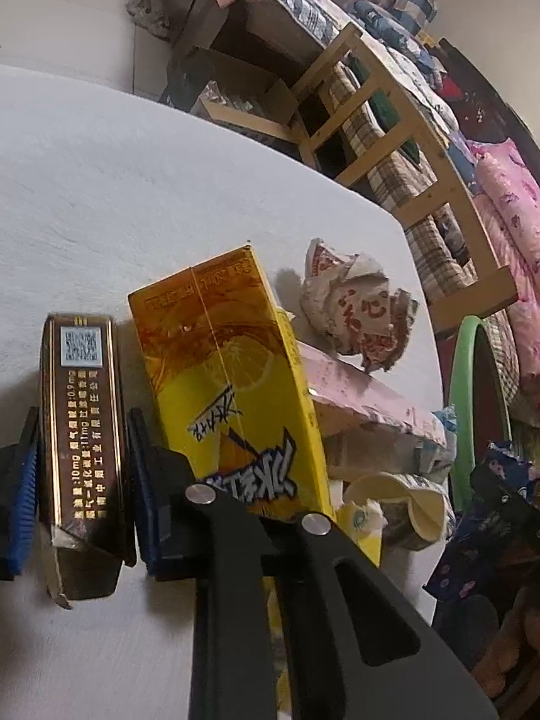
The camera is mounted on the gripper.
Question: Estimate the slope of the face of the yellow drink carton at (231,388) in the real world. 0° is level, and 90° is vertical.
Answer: 53 degrees

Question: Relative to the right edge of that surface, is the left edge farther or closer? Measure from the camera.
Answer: farther

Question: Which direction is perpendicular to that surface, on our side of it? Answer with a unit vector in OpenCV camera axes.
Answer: [-0.14, -0.02, -0.99]

